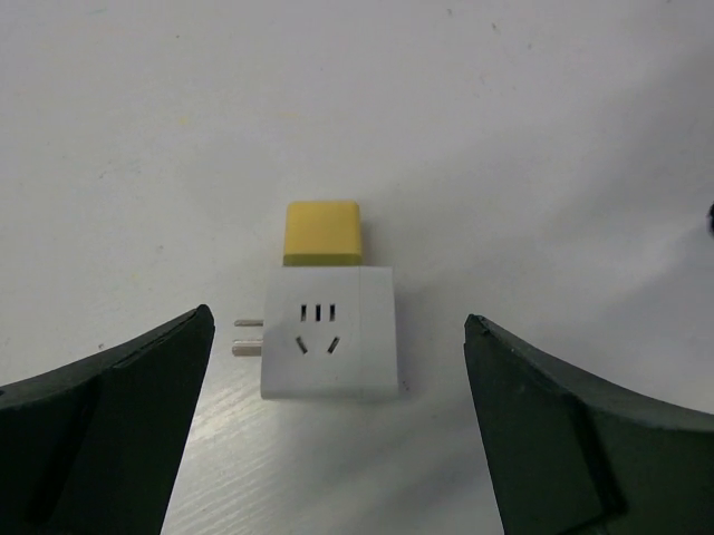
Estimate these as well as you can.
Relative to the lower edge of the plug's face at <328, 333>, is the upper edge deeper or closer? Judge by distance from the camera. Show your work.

Normal (right, down, forward): x=0.04, y=-0.33, z=-0.94
Result: Deeper.

